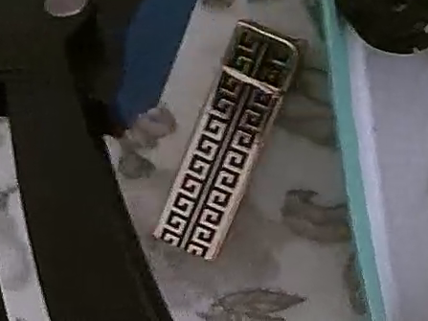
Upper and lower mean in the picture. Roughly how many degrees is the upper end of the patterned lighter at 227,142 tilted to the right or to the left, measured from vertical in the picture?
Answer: Right by 23°.
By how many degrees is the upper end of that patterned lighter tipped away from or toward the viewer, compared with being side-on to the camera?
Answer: Toward by 15°.
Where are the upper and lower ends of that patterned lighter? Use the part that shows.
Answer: 274,30 and 179,251
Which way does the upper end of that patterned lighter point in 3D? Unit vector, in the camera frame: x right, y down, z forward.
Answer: x=0.38, y=-0.88, z=-0.29
